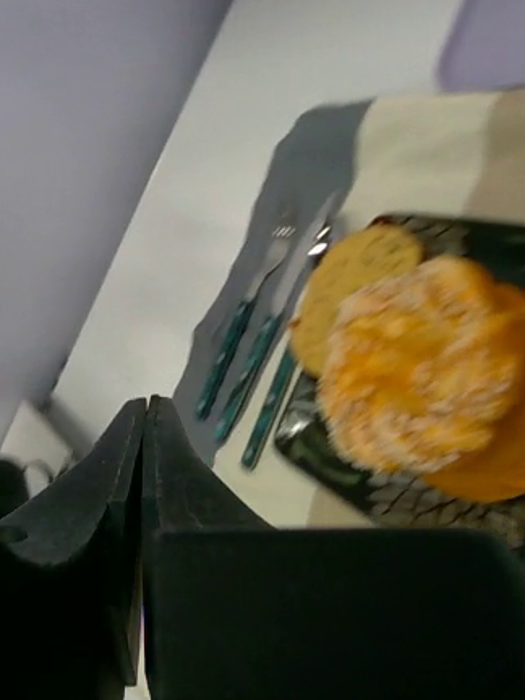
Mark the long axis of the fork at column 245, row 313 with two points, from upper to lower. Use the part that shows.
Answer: column 295, row 208 and column 195, row 417
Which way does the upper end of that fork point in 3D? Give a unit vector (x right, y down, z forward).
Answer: (0.43, -0.90, 0.05)
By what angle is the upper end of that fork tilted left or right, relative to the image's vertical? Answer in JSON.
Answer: {"direction": "right", "degrees": 25}
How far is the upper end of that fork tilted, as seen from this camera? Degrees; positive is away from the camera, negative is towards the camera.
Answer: 6
